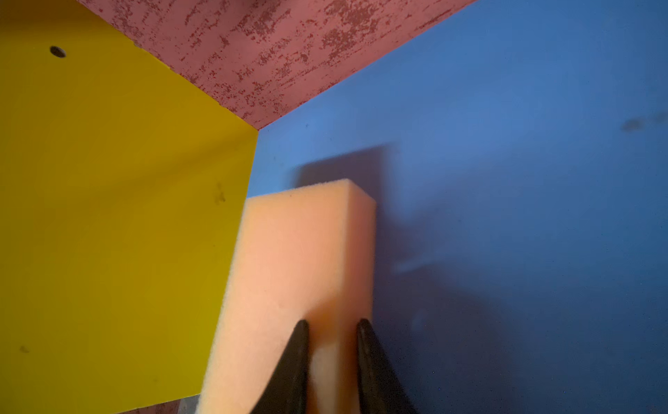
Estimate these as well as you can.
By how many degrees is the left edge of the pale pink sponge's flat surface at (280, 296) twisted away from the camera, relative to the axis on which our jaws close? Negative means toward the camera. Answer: 31
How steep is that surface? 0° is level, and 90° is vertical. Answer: 7 degrees
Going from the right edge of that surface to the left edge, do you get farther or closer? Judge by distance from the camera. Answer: farther
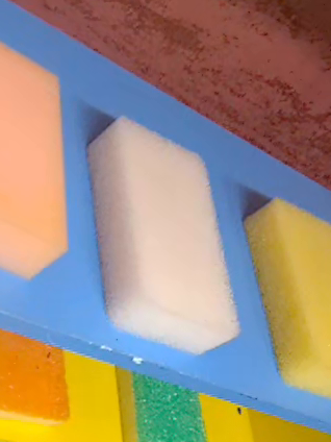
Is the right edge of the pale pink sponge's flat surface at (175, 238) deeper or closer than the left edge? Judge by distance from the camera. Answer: deeper
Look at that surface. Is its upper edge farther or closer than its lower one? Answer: farther
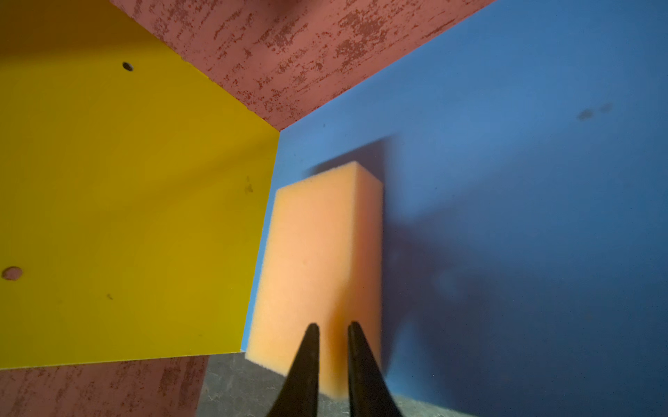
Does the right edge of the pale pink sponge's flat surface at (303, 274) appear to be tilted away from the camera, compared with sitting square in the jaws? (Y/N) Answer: N
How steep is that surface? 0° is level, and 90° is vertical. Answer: 1 degree
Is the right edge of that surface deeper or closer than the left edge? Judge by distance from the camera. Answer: closer
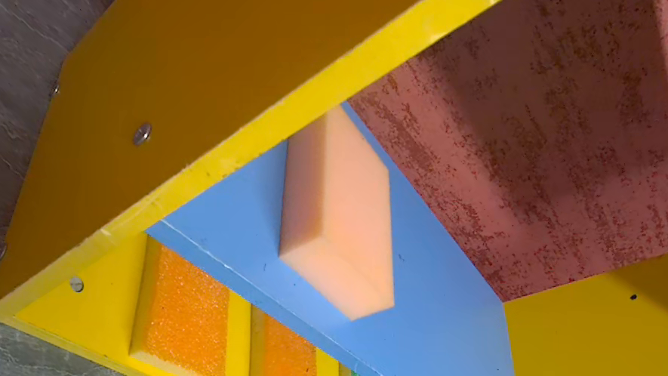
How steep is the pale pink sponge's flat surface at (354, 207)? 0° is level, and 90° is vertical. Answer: 1 degree
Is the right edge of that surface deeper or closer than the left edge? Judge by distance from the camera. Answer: deeper
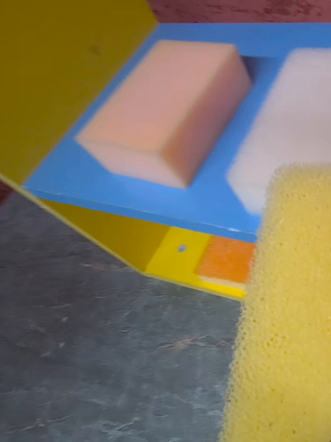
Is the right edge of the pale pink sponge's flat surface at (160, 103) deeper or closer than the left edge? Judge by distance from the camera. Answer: closer
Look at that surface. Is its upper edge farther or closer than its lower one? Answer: farther
